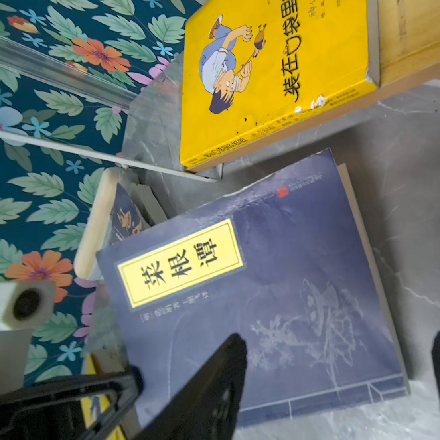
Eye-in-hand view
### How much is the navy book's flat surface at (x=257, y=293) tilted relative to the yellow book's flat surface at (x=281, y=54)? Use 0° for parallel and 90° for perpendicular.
24°

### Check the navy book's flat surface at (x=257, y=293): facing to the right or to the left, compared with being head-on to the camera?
left

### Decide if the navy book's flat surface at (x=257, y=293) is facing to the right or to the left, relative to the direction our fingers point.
left

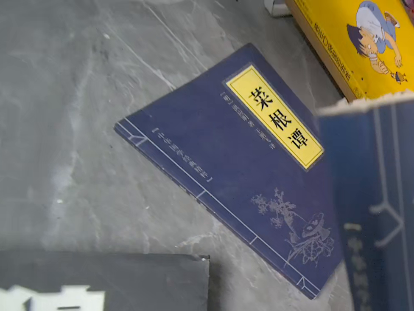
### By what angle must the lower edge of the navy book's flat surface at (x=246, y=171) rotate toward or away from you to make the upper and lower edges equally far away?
turn it 24° away from me

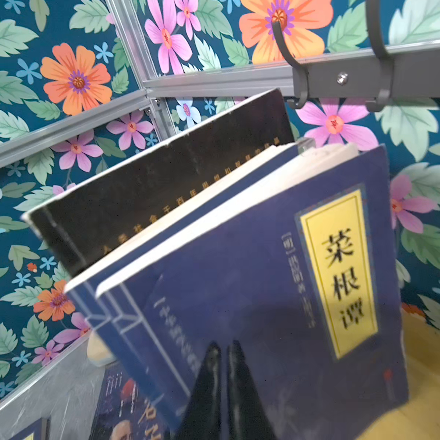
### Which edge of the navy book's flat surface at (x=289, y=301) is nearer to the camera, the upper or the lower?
upper

